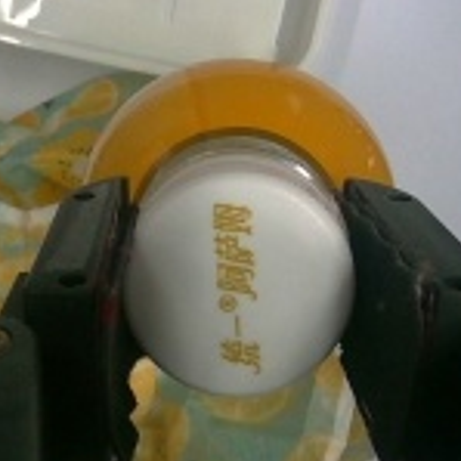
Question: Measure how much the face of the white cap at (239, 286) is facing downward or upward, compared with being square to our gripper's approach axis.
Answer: 6° up

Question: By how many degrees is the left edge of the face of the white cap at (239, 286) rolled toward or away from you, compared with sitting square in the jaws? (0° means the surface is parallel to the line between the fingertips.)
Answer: 4° away

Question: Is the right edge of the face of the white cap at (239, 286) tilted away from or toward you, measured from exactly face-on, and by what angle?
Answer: 1° away

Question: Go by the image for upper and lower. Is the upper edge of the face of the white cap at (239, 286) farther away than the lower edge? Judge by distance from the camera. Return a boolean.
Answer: False

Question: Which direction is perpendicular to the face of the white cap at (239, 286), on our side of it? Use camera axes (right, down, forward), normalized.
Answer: (0.01, 0.22, -0.98)

